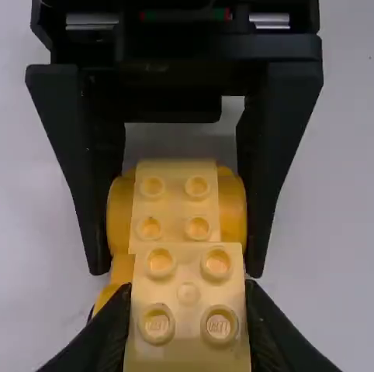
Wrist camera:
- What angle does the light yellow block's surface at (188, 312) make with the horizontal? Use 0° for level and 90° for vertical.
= 3 degrees
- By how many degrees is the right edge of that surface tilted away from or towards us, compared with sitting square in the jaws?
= 2 degrees towards
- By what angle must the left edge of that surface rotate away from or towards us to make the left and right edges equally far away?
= turn it 2 degrees towards us
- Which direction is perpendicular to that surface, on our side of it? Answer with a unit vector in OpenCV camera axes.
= [-0.04, -0.48, -0.87]
